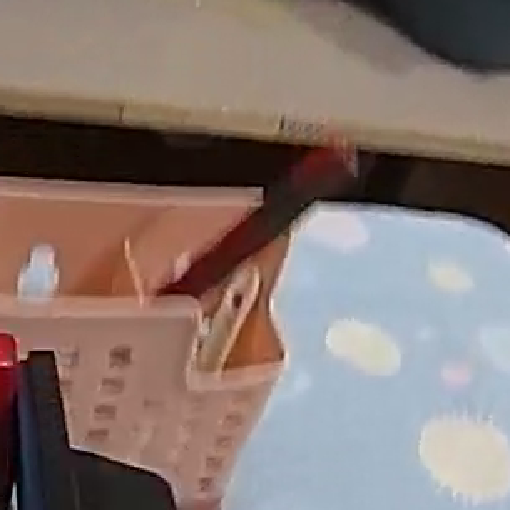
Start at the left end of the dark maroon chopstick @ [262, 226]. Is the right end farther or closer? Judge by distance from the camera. Closer.
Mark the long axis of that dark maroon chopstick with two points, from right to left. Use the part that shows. [351, 146] and [170, 304]
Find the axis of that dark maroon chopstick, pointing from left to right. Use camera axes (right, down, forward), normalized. x=0.68, y=-0.56, z=-0.48
